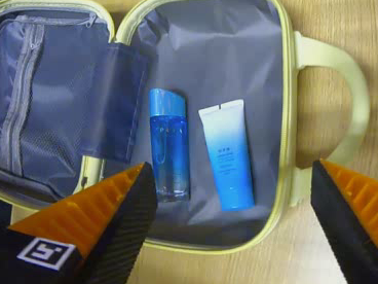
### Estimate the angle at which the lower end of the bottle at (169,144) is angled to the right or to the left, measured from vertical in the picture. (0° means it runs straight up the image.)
right by 4 deg

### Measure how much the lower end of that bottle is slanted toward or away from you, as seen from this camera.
toward by 3 deg

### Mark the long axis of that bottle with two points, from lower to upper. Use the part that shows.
(173,200) and (166,88)

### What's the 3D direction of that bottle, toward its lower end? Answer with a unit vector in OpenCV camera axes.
x=0.06, y=1.00, z=-0.06

